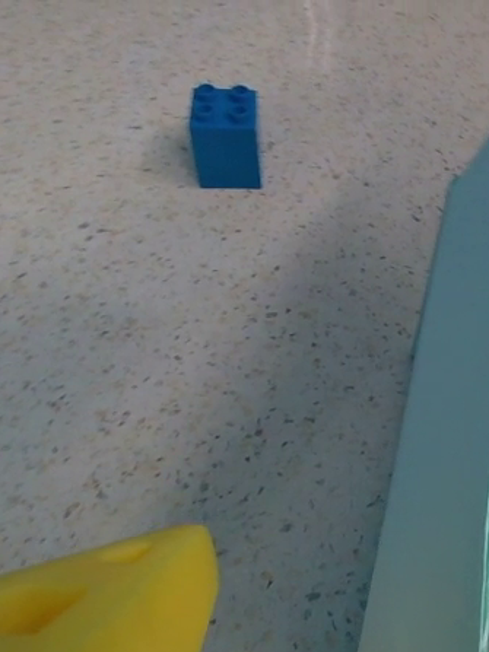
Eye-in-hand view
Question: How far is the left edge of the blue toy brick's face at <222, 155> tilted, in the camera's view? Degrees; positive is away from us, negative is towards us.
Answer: 5

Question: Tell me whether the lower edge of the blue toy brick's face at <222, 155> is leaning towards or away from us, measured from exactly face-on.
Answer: away

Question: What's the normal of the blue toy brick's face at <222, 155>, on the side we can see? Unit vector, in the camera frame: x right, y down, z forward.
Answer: x=-0.02, y=0.82, z=-0.57

